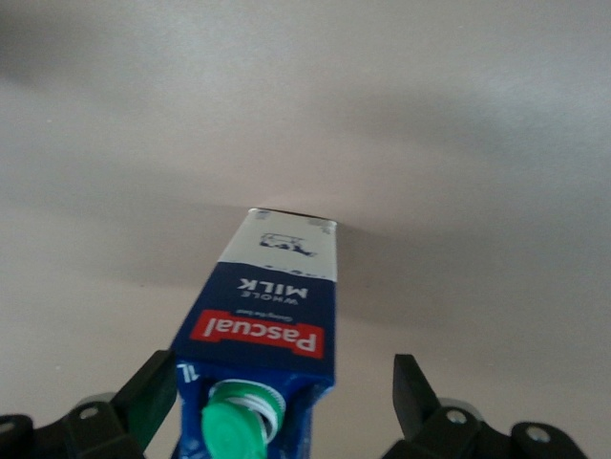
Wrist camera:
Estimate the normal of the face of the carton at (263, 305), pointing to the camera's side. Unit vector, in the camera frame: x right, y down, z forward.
x=0.15, y=-0.92, z=-0.37
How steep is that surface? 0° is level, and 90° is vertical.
90 degrees.
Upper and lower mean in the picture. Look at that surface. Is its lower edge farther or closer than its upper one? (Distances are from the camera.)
Closer.
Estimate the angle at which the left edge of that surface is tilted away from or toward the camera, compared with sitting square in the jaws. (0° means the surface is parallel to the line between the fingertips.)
10 degrees toward.
